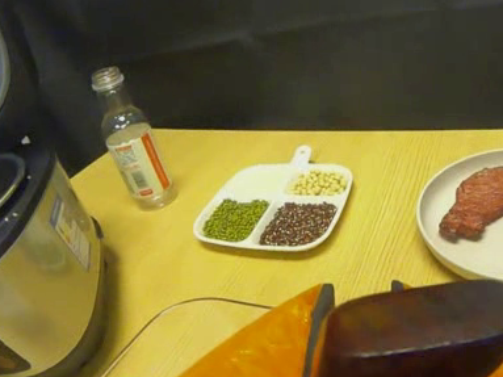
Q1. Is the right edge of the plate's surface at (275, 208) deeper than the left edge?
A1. No

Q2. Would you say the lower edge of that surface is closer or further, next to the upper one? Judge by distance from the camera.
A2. Closer

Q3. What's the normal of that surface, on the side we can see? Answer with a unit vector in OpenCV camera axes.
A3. (-0.28, -0.82, -0.49)

